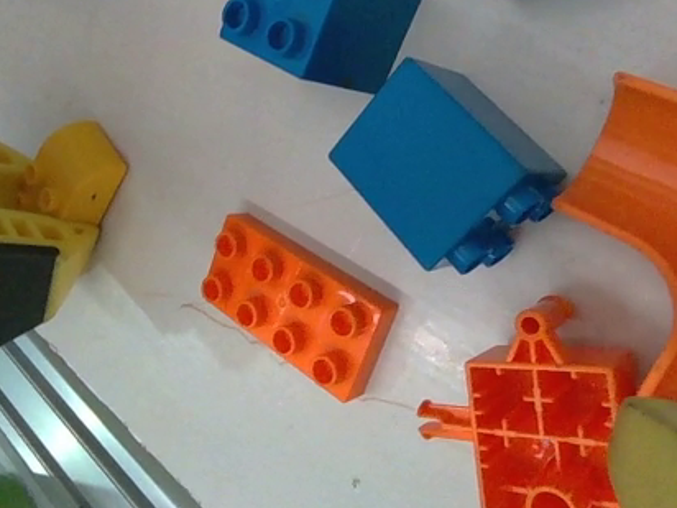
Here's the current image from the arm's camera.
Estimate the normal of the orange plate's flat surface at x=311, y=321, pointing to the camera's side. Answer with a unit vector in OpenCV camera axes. x=-0.54, y=0.06, z=-0.84
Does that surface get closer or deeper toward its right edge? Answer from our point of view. Closer.
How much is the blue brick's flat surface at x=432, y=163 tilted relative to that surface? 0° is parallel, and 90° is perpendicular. 2°.
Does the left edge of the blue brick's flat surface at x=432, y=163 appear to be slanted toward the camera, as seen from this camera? No.
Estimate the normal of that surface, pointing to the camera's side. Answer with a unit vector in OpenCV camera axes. x=-0.54, y=0.09, z=-0.83
